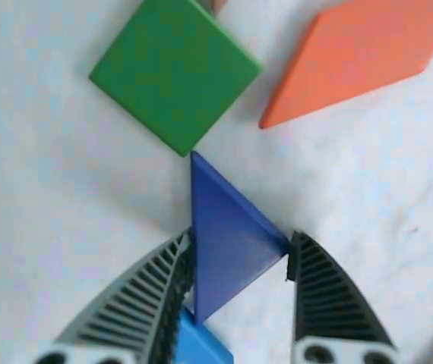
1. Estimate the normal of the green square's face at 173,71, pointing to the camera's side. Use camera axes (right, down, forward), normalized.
(0.01, 0.36, -0.93)
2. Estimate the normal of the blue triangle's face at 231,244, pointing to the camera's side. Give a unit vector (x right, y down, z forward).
(-0.02, 0.30, -0.95)
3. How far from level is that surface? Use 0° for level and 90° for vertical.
3°
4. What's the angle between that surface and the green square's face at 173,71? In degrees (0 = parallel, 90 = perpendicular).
4°
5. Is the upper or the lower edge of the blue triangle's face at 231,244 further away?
the lower edge
